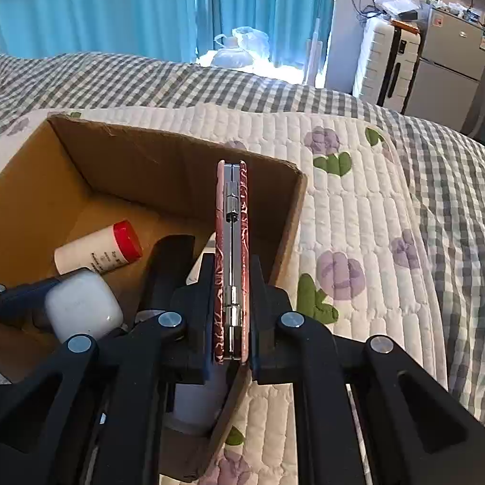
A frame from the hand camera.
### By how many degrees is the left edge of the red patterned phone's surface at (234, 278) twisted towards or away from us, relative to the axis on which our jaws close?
Towards by 2 degrees.

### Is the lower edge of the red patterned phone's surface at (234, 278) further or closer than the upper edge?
Closer.

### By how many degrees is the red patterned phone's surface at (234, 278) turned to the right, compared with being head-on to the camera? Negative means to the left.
3

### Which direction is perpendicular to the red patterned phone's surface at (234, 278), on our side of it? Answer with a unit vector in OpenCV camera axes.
x=0.07, y=-0.37, z=-0.93

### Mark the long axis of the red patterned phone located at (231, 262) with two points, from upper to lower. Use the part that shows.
(231, 160) and (232, 363)

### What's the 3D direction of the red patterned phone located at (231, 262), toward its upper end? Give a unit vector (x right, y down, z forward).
x=-0.02, y=-0.94, z=0.35

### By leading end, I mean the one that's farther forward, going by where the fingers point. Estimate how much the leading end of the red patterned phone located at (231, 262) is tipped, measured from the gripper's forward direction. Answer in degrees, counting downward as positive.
-44

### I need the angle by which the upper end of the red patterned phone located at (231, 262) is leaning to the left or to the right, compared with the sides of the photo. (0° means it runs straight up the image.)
0 degrees.

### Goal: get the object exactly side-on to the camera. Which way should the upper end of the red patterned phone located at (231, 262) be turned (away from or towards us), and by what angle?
Turn it towards us by 19 degrees.

